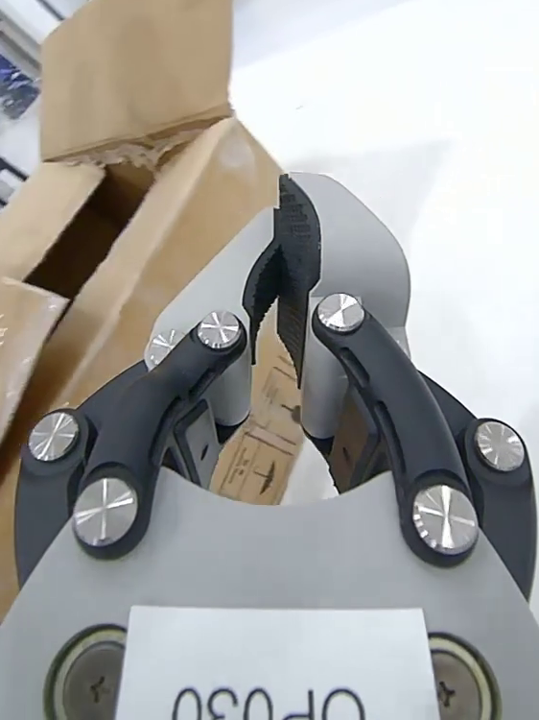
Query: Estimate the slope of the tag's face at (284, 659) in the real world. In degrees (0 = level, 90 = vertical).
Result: 39 degrees
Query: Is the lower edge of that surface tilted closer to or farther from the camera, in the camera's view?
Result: closer
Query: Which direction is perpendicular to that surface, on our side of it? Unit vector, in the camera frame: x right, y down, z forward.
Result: (-0.01, -0.64, -0.77)
